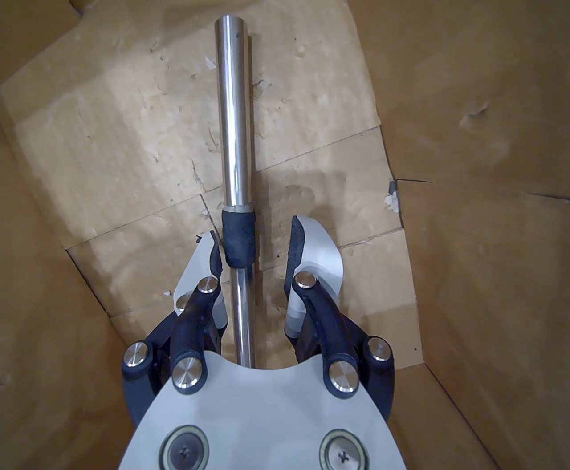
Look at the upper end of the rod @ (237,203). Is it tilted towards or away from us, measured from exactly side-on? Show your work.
Ends: upper (231,15); lower (243,368)
Axis, lower to upper (right, down, forward): x=0.01, y=-0.97, z=-0.26
Result: Towards us

